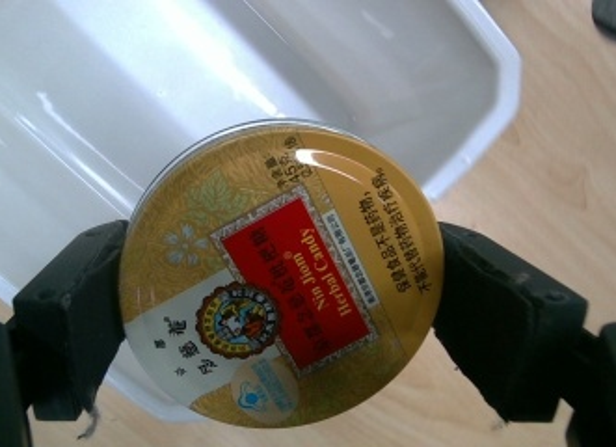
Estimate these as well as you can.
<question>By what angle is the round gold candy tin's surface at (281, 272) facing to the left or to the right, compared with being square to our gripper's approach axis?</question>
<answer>3 degrees to the right</answer>
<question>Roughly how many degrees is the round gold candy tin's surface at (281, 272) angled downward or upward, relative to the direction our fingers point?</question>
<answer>2 degrees upward</answer>
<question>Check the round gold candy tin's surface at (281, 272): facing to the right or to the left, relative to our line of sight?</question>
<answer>to the right</answer>
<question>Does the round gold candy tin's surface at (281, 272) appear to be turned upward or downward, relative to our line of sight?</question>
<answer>downward</answer>
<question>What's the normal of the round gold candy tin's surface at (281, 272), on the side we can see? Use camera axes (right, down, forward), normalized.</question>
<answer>[0.21, 0.27, -0.94]</answer>
